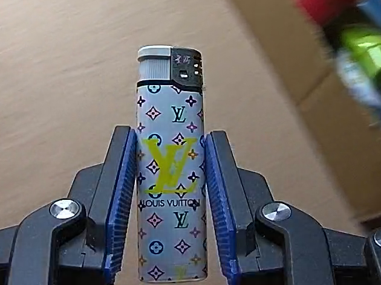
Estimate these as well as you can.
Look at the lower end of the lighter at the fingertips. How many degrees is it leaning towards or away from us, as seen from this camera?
Towards by 3°
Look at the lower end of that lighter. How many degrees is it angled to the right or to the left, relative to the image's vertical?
Right by 2°
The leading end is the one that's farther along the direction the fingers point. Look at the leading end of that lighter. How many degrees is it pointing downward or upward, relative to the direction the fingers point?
Up by 53°
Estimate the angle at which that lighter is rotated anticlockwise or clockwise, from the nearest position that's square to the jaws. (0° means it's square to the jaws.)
Anticlockwise by 2°
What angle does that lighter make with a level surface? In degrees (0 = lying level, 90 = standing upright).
12°
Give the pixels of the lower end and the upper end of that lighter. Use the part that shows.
(175, 281) and (167, 45)
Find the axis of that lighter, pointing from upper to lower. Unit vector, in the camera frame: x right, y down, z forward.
(0.04, 0.99, -0.11)
